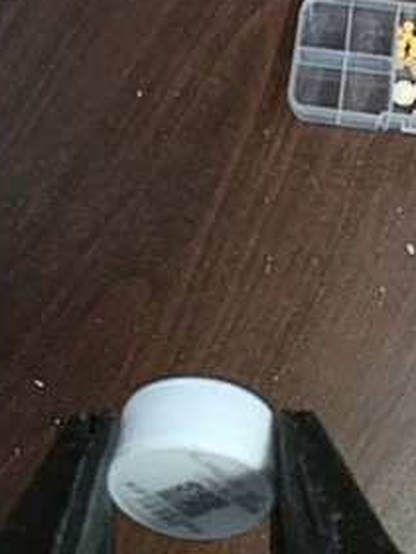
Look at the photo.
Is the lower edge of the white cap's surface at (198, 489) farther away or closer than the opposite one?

Farther away

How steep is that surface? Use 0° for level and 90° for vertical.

42 degrees

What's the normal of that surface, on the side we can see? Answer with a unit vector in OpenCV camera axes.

[-0.07, 0.58, -0.81]

